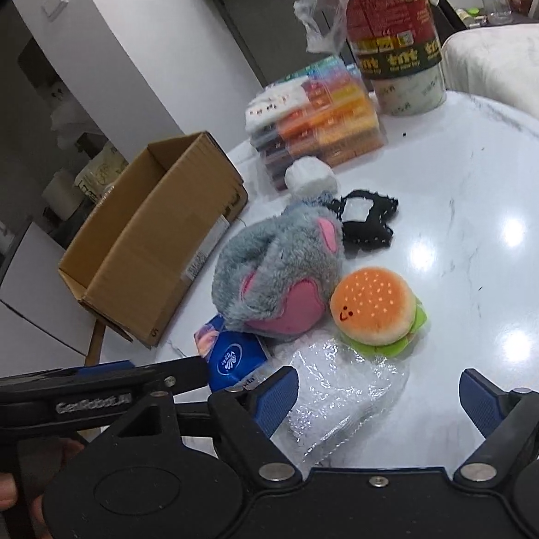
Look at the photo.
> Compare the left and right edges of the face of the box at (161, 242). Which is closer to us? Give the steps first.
Normal (right, down, forward): (0.64, 0.13, -0.76)
Result: the left edge
